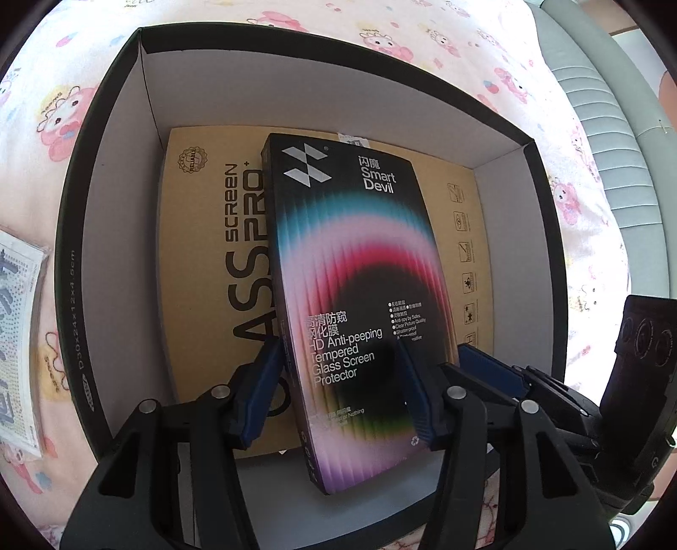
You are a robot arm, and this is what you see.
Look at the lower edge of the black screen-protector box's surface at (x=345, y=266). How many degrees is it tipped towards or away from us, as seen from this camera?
16 degrees towards us
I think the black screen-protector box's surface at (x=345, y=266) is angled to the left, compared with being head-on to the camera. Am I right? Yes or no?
no
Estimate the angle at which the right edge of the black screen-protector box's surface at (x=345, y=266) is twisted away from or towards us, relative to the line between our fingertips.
23 degrees away from us
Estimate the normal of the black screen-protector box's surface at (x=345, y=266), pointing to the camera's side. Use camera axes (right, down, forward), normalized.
x=0.41, y=-0.22, z=-0.89
